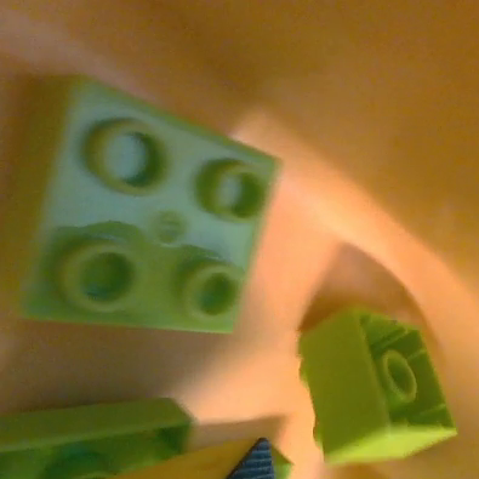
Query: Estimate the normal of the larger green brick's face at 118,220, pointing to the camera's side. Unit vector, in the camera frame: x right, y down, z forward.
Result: x=0.44, y=0.21, z=-0.87
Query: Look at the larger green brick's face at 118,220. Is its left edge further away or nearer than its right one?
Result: Nearer.
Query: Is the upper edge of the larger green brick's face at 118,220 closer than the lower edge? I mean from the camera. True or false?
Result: True.
